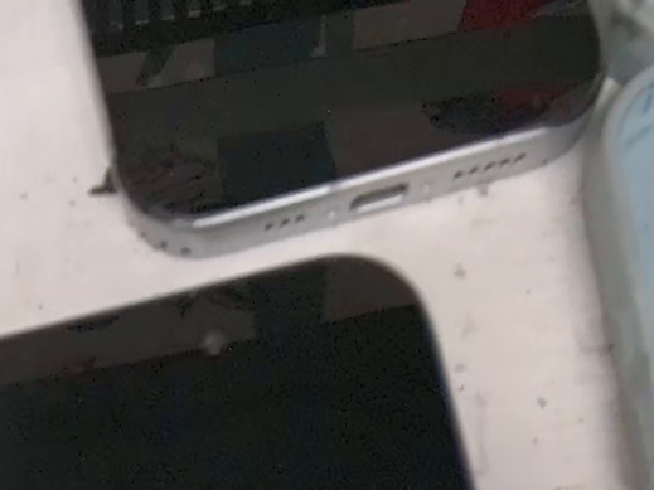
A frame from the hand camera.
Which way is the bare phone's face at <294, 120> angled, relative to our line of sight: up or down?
up
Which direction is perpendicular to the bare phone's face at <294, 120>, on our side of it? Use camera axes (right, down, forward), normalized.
(0.02, -0.58, -0.82)
